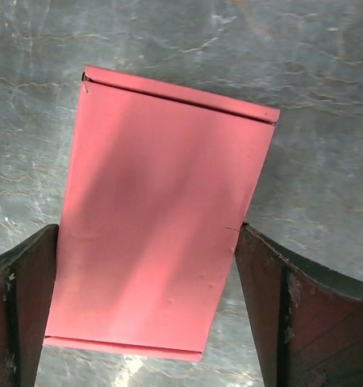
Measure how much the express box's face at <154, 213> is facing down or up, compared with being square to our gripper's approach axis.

35 degrees up

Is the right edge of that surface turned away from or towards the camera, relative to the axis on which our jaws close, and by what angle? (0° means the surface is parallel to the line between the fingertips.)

4 degrees away

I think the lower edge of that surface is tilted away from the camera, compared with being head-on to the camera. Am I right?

Yes

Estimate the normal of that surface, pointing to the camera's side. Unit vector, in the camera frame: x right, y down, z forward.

[0.16, 0.26, -0.95]

